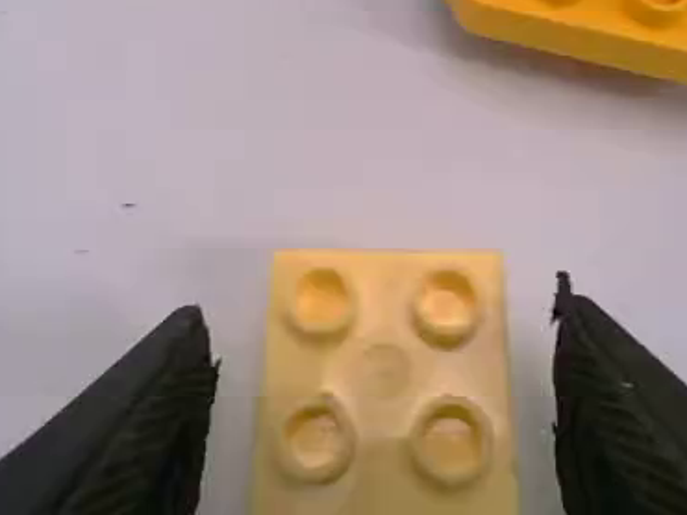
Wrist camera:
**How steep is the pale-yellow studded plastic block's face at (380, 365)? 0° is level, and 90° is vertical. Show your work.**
Normal (right, down, forward): x=-0.08, y=-0.36, z=-0.93
Up: x=-0.07, y=-0.31, z=-0.95
Result: 3 degrees

